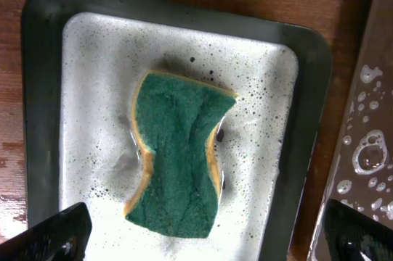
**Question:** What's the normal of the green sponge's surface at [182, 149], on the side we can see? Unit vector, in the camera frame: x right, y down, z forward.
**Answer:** [0.16, 0.14, -0.98]

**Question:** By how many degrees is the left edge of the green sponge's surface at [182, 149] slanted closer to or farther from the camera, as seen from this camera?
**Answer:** 6° closer

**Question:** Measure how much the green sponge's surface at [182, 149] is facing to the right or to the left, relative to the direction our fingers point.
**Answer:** 13° right

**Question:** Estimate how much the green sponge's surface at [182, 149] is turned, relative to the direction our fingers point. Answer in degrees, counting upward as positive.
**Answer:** 18

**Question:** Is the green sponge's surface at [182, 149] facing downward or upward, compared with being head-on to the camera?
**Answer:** down

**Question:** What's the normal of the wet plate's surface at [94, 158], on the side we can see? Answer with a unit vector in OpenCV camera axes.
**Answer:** [0.09, 0.20, -0.98]

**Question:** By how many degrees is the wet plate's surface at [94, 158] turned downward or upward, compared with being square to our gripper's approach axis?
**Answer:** 15° up

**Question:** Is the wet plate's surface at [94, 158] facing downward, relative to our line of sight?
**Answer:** yes

